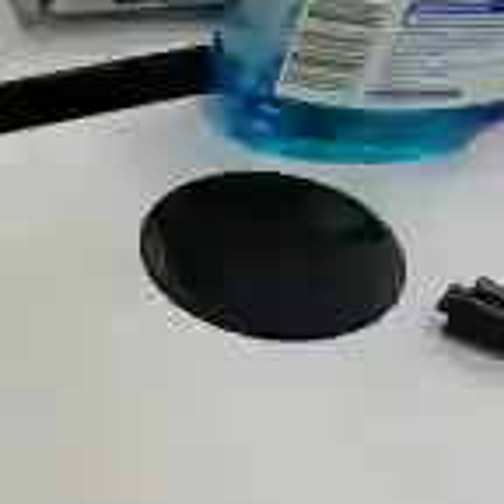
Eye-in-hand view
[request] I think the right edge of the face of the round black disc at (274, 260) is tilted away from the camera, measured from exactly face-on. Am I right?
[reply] yes
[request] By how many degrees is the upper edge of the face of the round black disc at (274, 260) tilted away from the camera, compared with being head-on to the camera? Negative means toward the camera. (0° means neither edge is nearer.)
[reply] 53
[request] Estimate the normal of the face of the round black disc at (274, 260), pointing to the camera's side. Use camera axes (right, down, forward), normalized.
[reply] x=0.29, y=-0.76, z=-0.58
